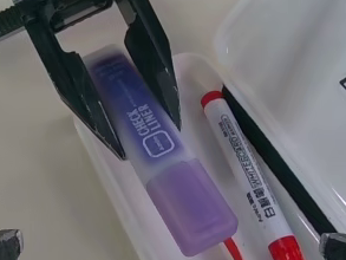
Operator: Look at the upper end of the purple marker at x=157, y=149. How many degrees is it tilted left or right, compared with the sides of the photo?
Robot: left by 31 degrees
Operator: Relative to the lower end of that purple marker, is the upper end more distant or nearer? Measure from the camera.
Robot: more distant
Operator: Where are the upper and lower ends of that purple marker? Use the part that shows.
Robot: x=98, y=50 and x=216, y=246
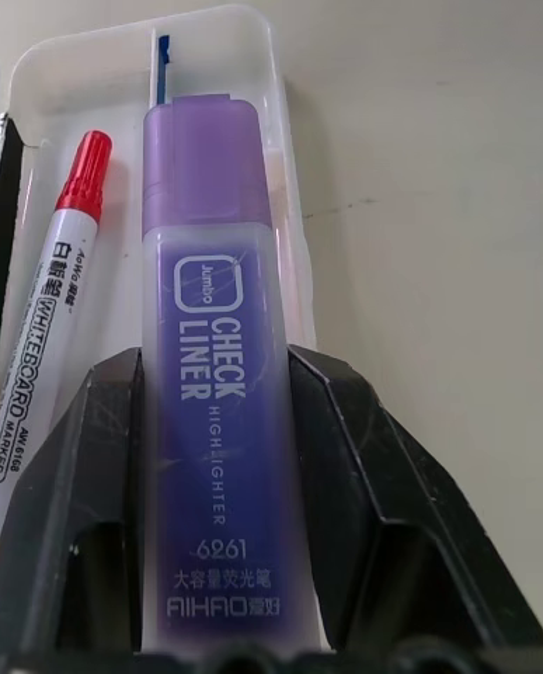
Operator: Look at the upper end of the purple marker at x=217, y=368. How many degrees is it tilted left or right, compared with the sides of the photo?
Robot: left by 5 degrees
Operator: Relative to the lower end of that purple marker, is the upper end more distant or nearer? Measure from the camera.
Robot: more distant
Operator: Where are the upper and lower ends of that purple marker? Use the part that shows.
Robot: x=194, y=96 and x=239, y=655
